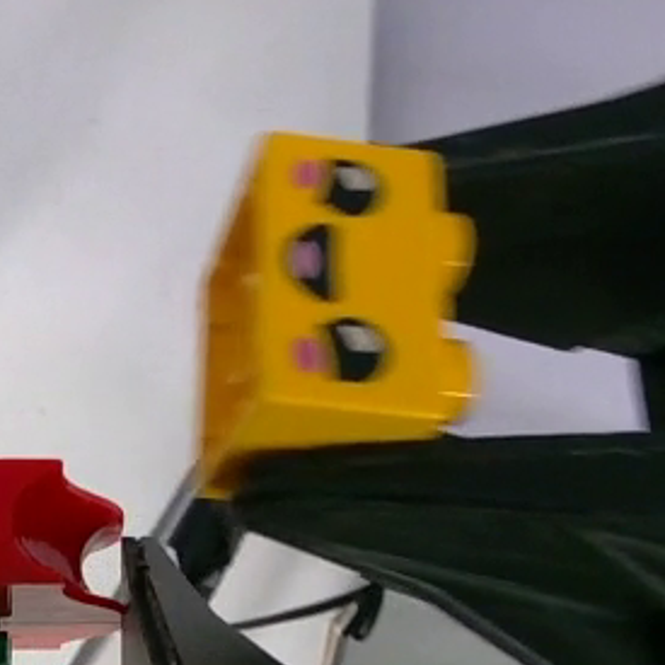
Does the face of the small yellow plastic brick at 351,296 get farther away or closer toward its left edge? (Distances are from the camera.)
closer
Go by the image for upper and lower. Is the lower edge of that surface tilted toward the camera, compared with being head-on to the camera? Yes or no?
yes
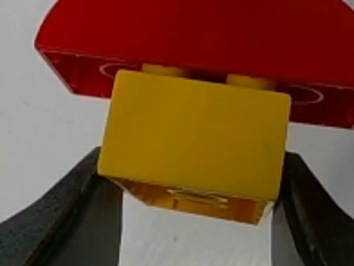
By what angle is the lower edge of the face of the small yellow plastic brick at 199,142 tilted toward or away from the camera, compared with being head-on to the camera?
toward by 6 degrees
